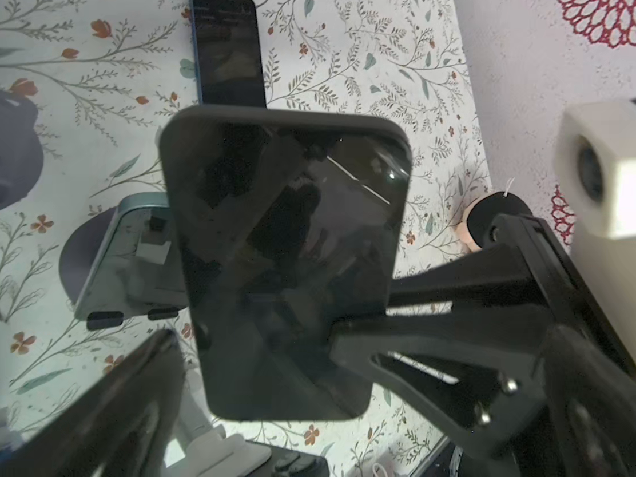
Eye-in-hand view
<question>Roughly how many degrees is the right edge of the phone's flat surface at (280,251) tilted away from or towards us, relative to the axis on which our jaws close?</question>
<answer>1 degree away</answer>
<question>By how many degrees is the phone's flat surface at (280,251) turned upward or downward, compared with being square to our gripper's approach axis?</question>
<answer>2 degrees down</answer>
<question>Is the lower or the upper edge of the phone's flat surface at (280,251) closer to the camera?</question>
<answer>upper</answer>
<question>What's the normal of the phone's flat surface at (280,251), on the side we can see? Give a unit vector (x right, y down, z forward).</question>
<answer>(-0.06, 0.68, -0.73)</answer>
